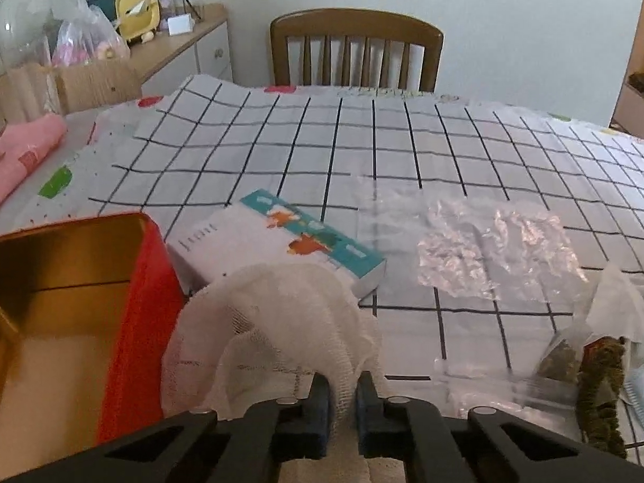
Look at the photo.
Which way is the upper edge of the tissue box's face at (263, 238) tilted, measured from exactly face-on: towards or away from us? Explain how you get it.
Normal (right, down, forward): (-0.03, -0.76, -0.65)
Result: away
